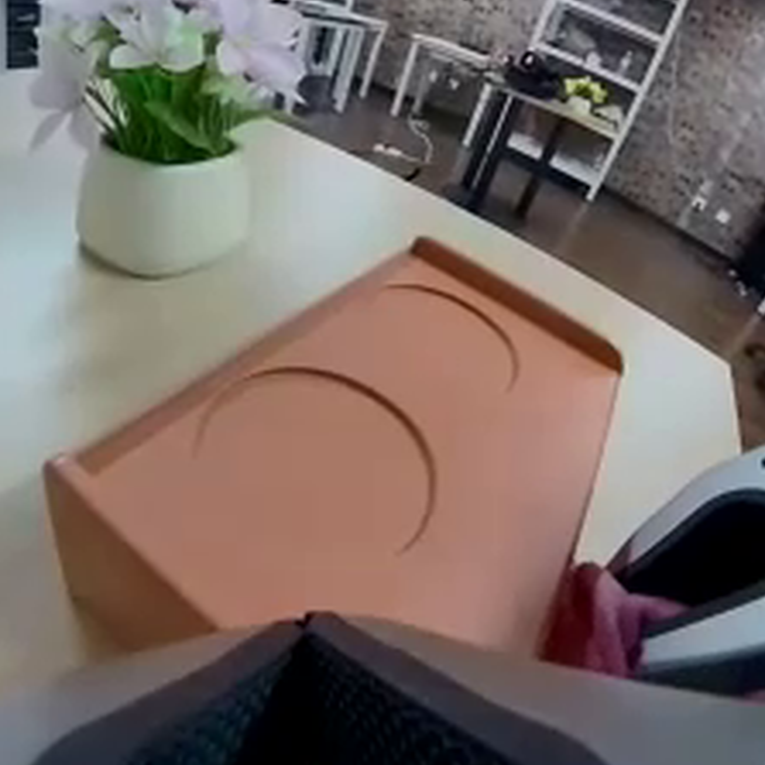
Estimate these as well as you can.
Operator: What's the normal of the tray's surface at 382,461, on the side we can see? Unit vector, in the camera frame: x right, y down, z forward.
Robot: (0.34, -0.69, -0.63)
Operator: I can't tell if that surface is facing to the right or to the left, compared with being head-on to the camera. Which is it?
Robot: right
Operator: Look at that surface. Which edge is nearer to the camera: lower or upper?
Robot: lower
